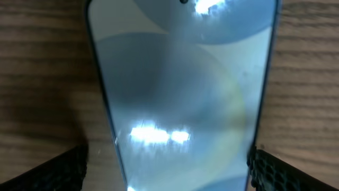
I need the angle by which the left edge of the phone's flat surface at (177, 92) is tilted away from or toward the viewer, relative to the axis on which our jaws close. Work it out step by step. Normal (right, down, forward): x=0.07, y=0.37, z=-0.93
Line between the fingertips: x=1.00, y=0.01, z=0.00
Result: 4° toward.
